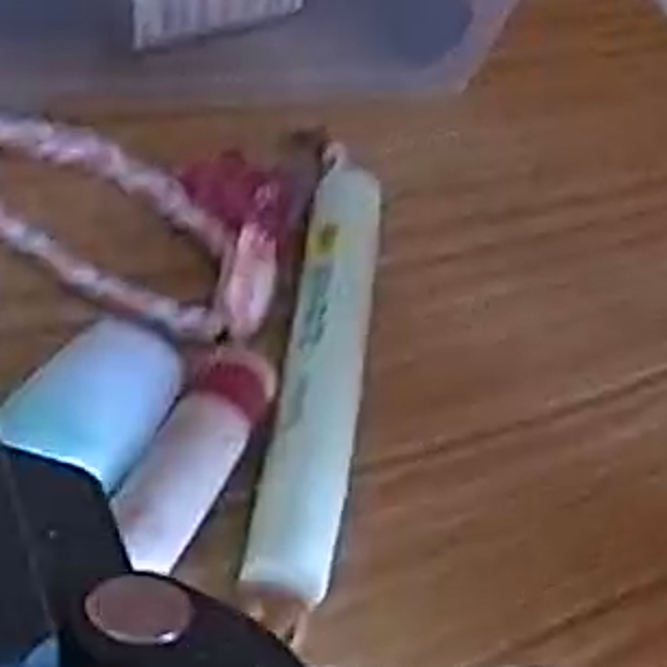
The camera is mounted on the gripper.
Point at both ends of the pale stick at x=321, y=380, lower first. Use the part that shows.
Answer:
x=281, y=606 and x=350, y=152
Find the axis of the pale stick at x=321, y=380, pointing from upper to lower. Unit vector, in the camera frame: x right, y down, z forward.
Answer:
[-0.09, 0.70, -0.71]
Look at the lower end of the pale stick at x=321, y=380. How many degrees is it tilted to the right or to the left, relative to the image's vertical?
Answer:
Left by 9 degrees.
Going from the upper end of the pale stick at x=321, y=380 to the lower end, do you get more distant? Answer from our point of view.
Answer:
No.
